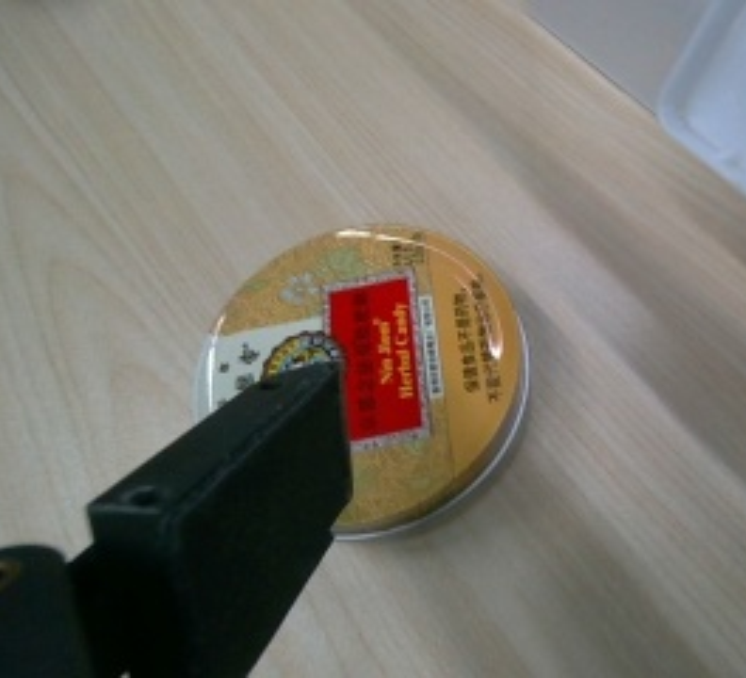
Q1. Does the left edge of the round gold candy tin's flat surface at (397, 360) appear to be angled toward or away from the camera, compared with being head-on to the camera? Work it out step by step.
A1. Normal (right, down, forward): x=-0.30, y=-0.43, z=-0.85
Result: Away

